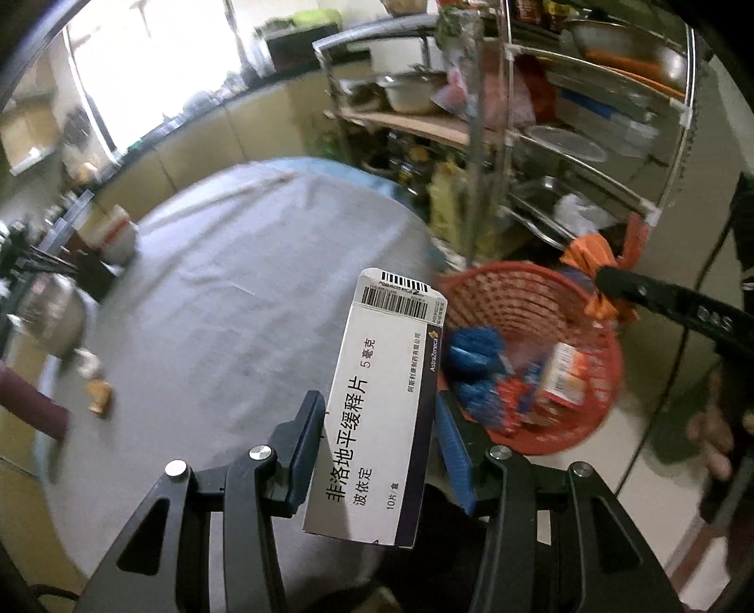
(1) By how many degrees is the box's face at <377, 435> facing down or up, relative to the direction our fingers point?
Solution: 42 degrees up
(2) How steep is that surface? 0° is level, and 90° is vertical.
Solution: 20 degrees
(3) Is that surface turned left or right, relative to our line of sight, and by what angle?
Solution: 10 degrees right
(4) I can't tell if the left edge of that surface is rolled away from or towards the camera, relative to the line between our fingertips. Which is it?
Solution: Towards
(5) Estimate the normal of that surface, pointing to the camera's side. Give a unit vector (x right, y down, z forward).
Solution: (0.17, -0.49, -0.86)
